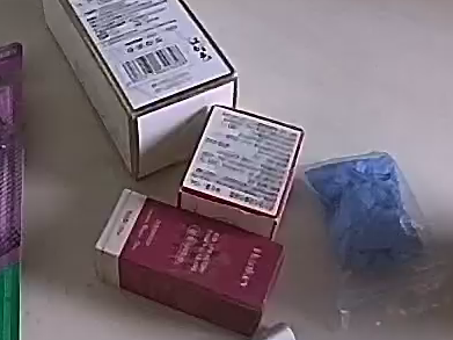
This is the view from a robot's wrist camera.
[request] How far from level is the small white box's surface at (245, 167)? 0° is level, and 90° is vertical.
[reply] 0°
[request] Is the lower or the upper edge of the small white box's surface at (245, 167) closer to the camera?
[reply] Lower
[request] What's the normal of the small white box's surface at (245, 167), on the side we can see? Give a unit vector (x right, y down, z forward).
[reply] x=0.10, y=-0.54, z=-0.83
